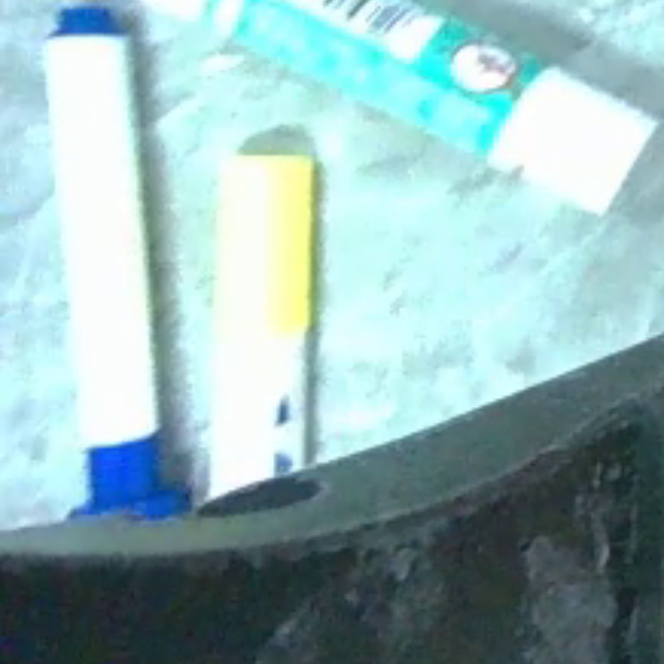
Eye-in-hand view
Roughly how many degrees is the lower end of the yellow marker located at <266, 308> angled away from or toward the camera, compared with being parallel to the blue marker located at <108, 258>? Toward by 4°.
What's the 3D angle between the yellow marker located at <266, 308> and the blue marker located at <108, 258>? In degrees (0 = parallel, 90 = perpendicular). 5°.
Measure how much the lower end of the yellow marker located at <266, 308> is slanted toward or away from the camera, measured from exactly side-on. Away by 2°.
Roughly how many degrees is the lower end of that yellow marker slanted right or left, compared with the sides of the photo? 0°.
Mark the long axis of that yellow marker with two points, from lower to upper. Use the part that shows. <265, 492> and <267, 129>
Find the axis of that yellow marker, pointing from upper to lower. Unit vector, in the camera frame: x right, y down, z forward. [0.04, 1.00, 0.05]
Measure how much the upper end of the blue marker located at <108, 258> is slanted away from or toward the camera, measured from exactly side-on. Toward by 3°.
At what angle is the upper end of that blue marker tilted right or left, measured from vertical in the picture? Left by 5°.
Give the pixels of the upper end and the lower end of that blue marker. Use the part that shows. <87, 4> and <129, 515>
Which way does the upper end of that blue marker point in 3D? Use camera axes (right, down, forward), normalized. [-0.11, -0.99, -0.12]
